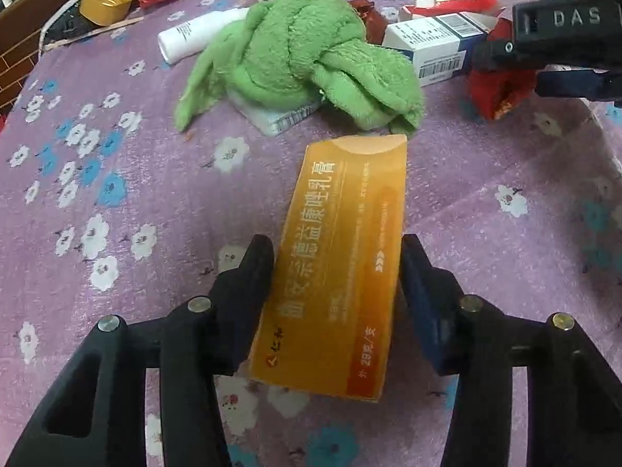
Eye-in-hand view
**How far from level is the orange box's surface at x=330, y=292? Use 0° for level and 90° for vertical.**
9 degrees

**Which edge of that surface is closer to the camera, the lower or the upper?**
The lower edge

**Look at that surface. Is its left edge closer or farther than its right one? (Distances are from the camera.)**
Farther

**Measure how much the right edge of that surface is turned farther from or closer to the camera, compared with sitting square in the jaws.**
10 degrees closer to the camera

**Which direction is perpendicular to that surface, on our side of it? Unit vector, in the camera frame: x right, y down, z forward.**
(-0.22, -0.48, -0.85)

